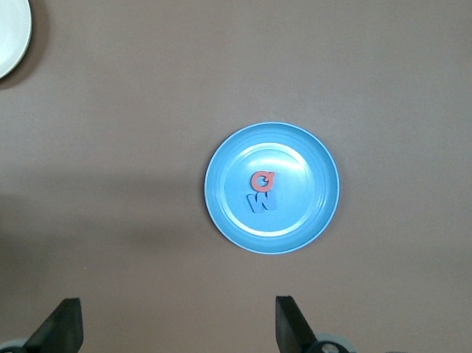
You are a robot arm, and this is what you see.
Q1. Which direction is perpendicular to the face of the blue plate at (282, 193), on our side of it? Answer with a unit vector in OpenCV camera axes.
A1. [0.02, 0.06, -1.00]

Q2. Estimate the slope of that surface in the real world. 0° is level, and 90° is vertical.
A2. 1 deg

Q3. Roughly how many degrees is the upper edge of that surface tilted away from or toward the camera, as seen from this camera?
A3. 6 deg toward the camera

